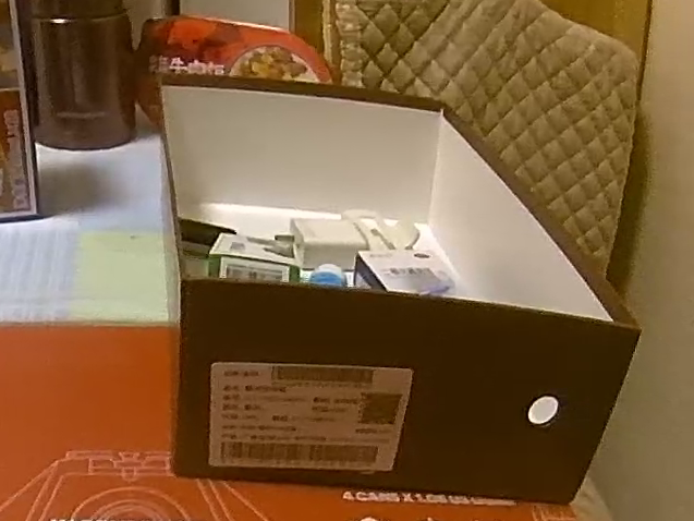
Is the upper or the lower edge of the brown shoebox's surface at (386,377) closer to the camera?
Upper
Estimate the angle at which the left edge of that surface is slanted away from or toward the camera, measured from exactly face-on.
Toward by 16°
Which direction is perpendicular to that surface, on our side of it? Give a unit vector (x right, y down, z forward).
x=0.21, y=0.47, z=-0.86
